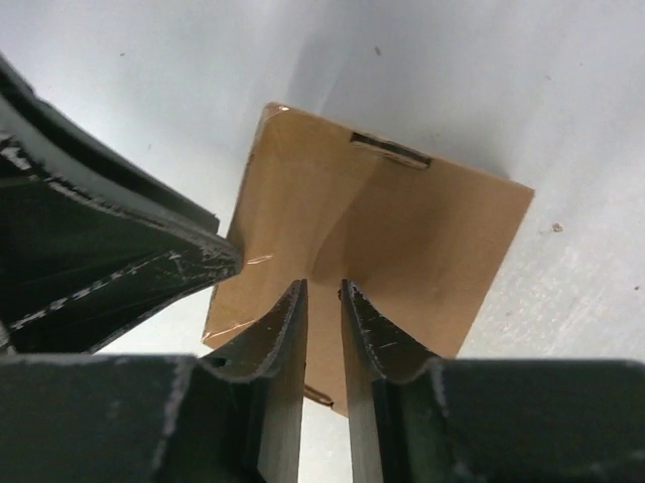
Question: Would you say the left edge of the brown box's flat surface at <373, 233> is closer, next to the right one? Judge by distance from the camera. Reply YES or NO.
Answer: NO

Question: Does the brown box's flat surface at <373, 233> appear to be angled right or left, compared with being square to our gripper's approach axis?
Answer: Left.

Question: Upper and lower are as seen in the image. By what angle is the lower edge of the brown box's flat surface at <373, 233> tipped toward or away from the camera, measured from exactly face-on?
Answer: Away by 9 degrees.

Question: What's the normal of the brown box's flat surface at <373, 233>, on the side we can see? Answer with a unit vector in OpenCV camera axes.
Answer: (-0.30, 0.17, -0.94)

